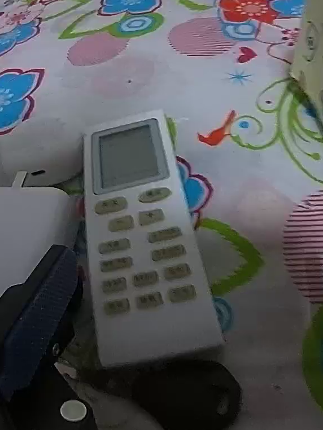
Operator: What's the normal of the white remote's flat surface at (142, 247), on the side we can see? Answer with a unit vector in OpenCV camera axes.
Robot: (-0.18, -0.52, -0.84)
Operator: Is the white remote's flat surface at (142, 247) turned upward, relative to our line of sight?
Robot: yes
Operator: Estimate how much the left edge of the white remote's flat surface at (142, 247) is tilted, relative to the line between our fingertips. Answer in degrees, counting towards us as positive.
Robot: -6
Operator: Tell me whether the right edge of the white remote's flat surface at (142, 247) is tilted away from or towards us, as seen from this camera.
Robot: towards
